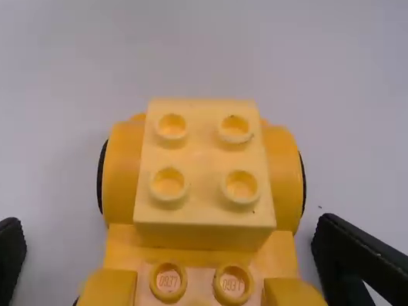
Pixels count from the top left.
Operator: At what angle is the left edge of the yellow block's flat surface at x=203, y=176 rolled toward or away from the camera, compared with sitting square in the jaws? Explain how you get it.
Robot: Normal (right, down, forward): x=0.10, y=-0.49, z=-0.87
Line between the fingertips: x=0.99, y=-0.01, z=0.11
Result: 1° toward.
